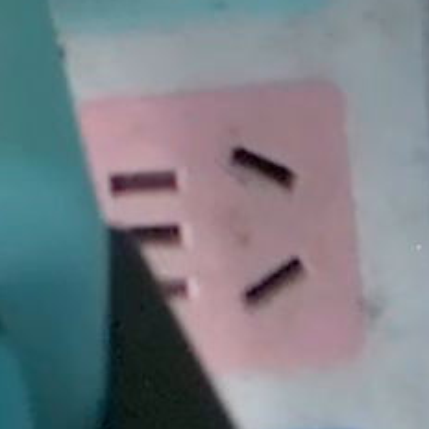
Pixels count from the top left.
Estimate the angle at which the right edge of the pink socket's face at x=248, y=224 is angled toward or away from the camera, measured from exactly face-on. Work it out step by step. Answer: Normal (right, down, forward): (0.25, 0.50, -0.83)
Result: Away by 18°
